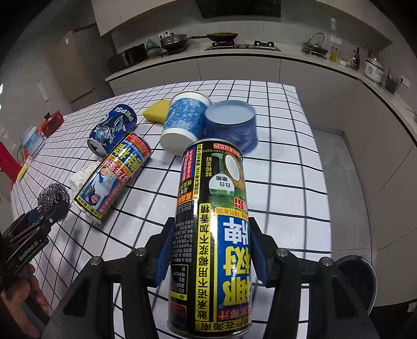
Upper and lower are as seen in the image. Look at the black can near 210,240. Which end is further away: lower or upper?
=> The upper end.
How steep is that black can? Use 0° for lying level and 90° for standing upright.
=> 5 degrees.
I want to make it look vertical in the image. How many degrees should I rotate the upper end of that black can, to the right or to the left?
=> Turn it to the left by 1 degree.
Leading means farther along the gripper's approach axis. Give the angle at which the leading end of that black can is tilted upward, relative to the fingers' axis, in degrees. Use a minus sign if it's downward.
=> 45
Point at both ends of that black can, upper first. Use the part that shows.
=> 212,139 and 207,338
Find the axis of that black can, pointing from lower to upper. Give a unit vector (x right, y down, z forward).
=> [0.03, -0.83, 0.56]
